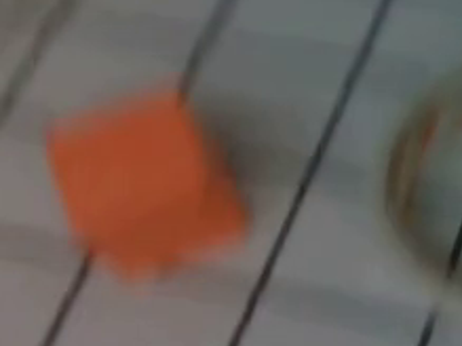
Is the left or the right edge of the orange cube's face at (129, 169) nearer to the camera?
right

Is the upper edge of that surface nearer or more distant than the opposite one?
more distant

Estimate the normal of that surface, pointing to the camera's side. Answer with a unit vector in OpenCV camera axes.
(-0.28, -0.49, -0.83)

